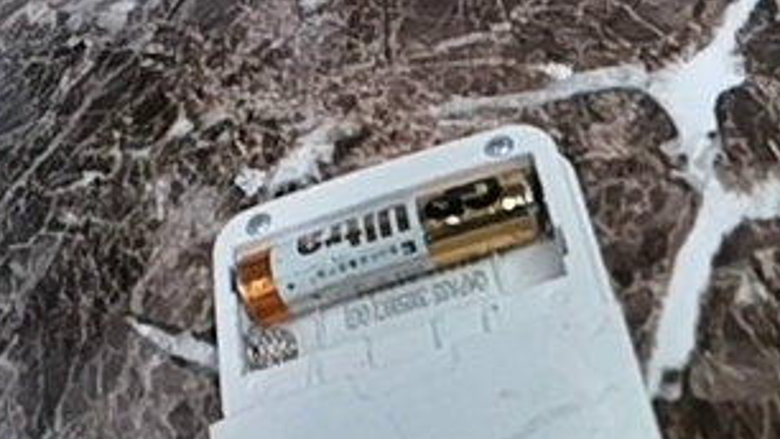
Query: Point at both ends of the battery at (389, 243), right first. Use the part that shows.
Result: (542, 199) and (238, 294)
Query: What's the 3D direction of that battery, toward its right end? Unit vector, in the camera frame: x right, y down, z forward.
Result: x=0.95, y=-0.28, z=-0.11
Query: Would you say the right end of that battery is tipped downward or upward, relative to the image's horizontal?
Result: up
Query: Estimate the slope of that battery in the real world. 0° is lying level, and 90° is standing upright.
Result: 2°
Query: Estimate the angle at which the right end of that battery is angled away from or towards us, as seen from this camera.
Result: 7° towards
